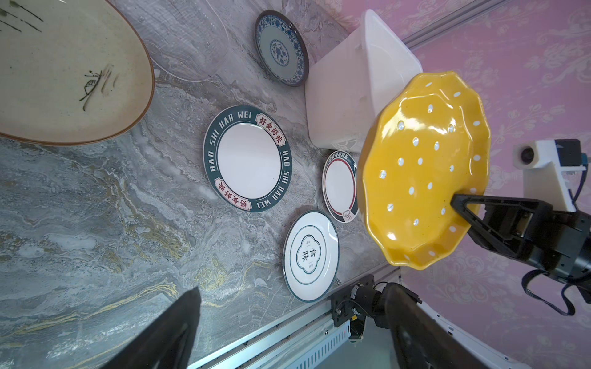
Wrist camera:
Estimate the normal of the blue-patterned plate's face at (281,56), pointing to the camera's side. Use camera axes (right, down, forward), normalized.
x=0.66, y=-0.08, z=-0.75
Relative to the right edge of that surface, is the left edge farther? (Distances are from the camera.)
nope
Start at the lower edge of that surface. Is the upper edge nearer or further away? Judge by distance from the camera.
further away
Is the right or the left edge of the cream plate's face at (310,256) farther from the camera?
right
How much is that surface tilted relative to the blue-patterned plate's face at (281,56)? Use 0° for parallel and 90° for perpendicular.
1 deg
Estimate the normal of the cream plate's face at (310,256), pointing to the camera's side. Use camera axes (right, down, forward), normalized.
x=0.67, y=-0.09, z=-0.74
